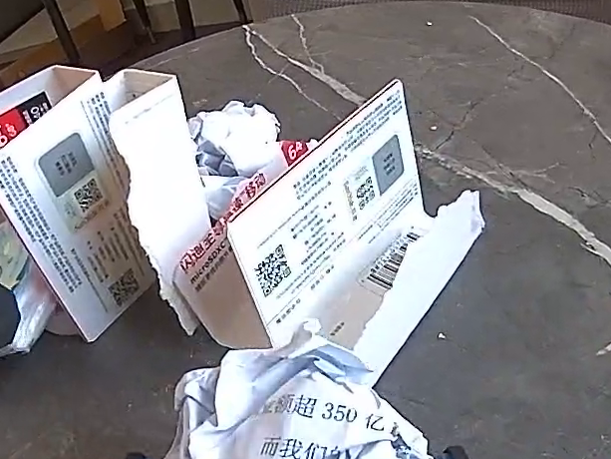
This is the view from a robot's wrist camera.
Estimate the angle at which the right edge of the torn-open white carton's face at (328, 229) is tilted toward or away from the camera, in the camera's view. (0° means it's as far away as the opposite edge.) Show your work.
Normal (right, down, forward): (0.73, 0.19, -0.66)
Result: 50 deg away from the camera
